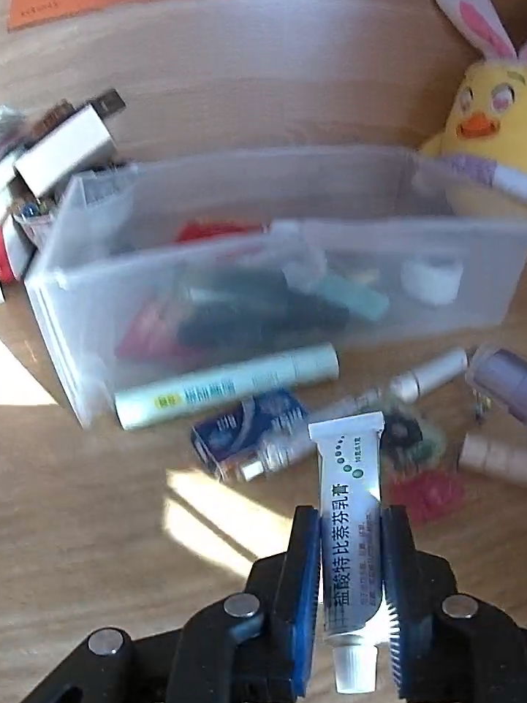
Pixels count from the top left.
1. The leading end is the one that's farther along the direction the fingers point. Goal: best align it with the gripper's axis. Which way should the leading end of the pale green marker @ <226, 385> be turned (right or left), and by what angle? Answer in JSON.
{"turn": "left", "degrees": 67}
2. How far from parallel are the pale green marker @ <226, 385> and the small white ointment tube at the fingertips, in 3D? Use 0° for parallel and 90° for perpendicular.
66 deg
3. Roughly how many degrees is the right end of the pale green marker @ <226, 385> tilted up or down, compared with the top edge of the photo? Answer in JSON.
{"direction": "up", "degrees": 15}
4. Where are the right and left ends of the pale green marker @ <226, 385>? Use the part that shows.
<337, 356> and <116, 415>
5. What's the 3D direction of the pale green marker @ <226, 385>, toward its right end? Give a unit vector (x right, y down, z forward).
x=0.96, y=-0.23, z=0.19
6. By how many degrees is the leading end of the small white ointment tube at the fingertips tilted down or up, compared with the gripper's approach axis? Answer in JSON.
{"direction": "up", "degrees": 33}
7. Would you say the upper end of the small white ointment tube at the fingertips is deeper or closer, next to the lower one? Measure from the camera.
deeper
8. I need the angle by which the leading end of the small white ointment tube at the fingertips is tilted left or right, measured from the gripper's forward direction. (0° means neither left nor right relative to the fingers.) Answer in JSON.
{"direction": "left", "degrees": 1}
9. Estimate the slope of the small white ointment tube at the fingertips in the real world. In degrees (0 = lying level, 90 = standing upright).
3 deg
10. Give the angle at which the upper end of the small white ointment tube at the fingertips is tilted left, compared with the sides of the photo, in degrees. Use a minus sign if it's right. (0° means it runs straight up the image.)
1
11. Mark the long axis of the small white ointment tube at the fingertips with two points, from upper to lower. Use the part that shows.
<349, 411> and <354, 639>
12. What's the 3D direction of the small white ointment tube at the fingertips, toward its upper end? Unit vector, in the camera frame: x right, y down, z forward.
x=0.12, y=-0.65, z=0.75
